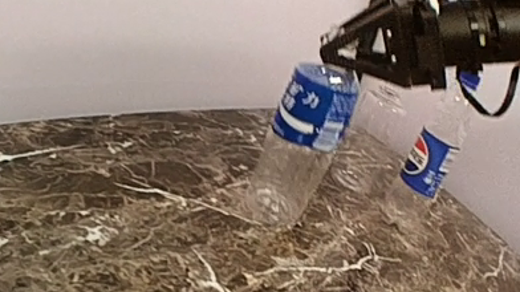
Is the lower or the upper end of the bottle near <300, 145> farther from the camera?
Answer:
Lower.
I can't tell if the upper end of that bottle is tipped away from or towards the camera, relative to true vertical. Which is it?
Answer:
Towards.
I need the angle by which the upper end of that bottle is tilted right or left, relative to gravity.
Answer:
Right by 3°.
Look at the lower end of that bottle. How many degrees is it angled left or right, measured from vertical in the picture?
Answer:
Left by 24°.
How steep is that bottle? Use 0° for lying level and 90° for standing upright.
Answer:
81°.
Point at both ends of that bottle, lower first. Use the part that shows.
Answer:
<262, 224> and <335, 63>
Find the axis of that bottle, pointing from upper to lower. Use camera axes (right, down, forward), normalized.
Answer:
x=-0.33, y=0.79, z=0.52
